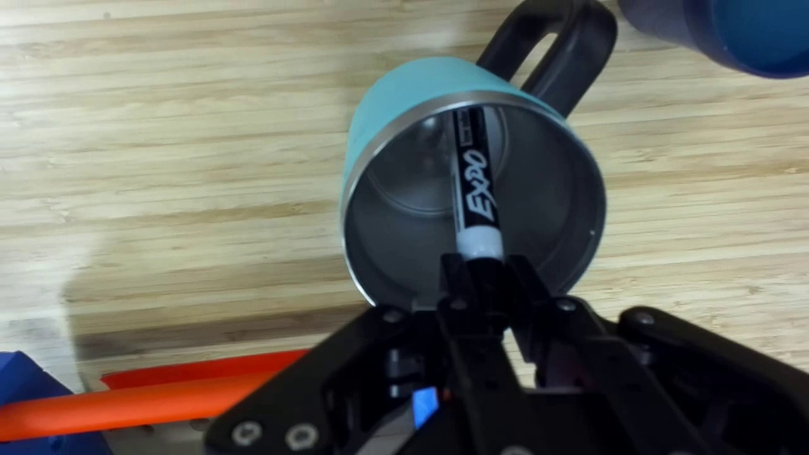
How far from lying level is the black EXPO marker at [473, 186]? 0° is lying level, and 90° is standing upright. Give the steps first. Ends: upper [466, 108]; lower [480, 262]
Axis, lower to upper (right, down, forward): x=0.00, y=-0.86, z=0.52
Up: x=0.07, y=0.44, z=-0.89
Result: 57 degrees
